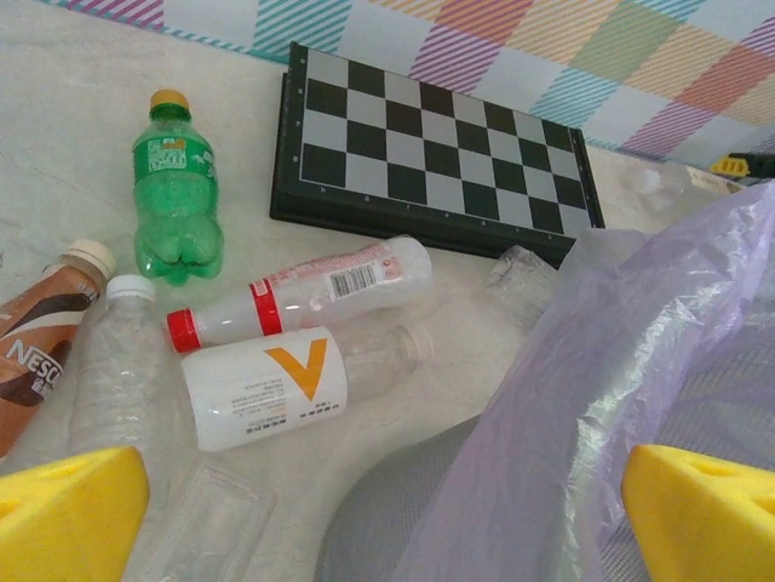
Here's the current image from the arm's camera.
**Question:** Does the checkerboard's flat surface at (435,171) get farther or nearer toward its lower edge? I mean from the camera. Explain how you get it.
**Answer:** Normal (right, down, forward): [0.37, -0.38, -0.85]
Result: nearer

